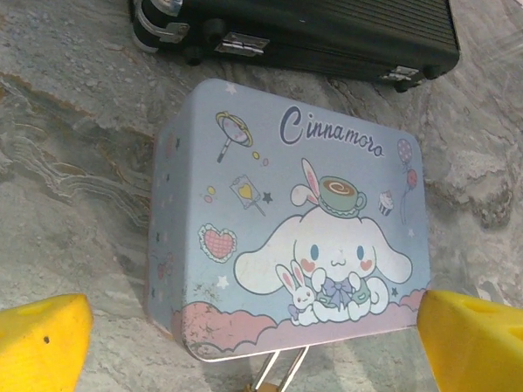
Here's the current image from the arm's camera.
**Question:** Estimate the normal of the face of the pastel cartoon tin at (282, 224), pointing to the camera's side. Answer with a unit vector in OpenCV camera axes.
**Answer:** x=0.54, y=-0.12, z=-0.83

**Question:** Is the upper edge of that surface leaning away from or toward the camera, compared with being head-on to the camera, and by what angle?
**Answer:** 3 degrees away

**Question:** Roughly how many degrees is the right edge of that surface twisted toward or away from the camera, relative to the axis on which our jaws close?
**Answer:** 31 degrees away

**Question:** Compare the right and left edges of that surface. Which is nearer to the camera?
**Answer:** left

